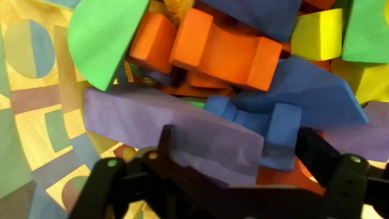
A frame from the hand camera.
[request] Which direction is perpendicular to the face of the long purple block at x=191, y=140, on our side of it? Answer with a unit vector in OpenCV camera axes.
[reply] [-0.28, 0.24, -0.93]
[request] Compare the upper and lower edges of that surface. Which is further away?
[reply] lower
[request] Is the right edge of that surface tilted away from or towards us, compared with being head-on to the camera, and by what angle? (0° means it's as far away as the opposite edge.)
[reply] towards by 18 degrees
